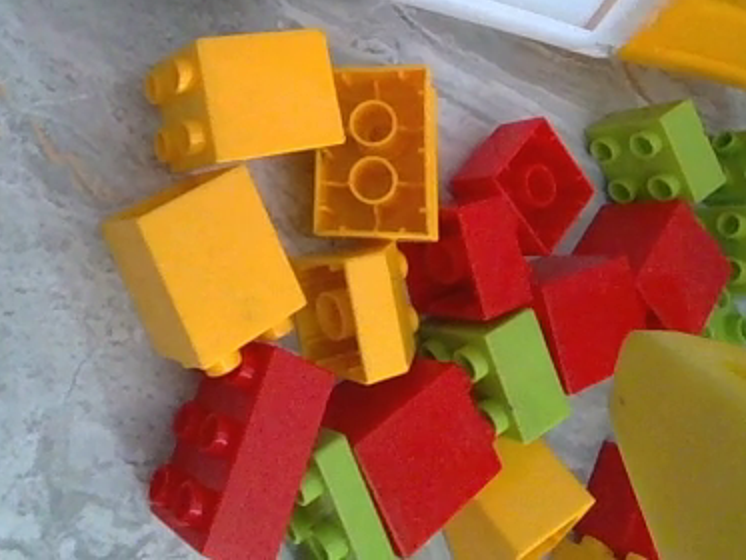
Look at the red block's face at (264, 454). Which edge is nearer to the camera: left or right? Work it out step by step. Normal (right, down, forward): [0.56, 0.01, -0.83]
Result: Left
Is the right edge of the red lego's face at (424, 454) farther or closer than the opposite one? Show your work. Normal (right, down, forward): [0.57, 0.02, -0.82]
Result: Farther
